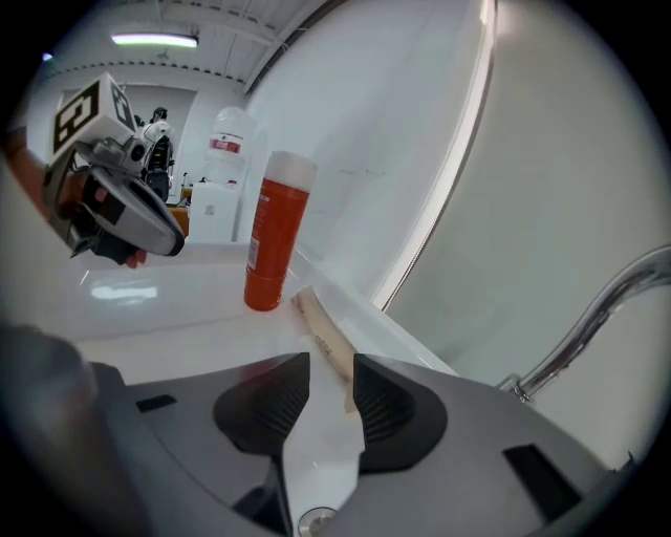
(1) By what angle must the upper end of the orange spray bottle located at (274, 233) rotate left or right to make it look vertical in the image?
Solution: Turn it 14 degrees left.
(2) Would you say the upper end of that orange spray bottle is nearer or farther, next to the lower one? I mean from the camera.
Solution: Nearer.
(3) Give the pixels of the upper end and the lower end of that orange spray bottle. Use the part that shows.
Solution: (297, 154) and (259, 311)
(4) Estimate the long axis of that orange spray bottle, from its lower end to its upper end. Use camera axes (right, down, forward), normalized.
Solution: x=0.37, y=-0.83, z=-0.42
